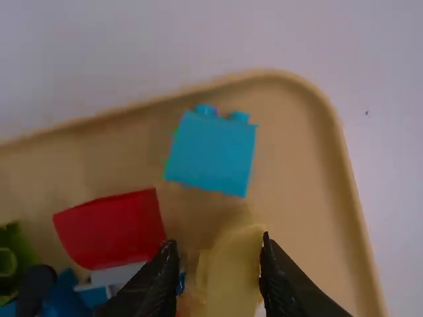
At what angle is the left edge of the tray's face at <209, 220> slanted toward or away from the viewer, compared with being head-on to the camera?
3° away from the viewer.
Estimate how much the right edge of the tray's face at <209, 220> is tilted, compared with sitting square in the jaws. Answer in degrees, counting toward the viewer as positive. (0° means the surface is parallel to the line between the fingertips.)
1
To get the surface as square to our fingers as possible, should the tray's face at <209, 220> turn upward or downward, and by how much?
Turn it 24° downward.
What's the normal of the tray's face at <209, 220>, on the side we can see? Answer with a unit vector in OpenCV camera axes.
x=-0.04, y=0.03, z=-1.00
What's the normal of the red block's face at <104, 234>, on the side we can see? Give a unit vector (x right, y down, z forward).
x=-0.02, y=0.12, z=-0.99
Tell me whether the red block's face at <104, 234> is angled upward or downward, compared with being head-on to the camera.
Downward.
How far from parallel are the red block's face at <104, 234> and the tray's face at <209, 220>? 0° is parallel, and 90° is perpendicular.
6°.
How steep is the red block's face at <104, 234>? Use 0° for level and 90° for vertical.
7°.
